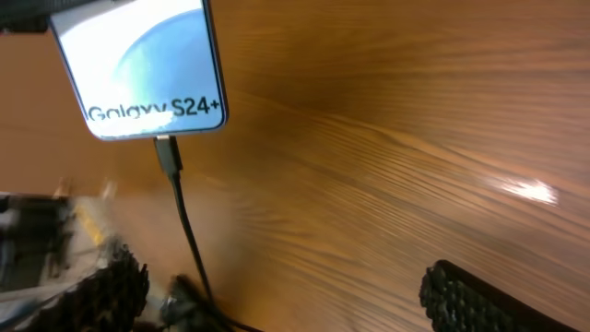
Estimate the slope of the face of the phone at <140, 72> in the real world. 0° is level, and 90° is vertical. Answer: 49°
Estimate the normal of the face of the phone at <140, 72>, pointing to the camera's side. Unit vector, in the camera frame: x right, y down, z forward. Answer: (0.02, 0.41, -0.91)
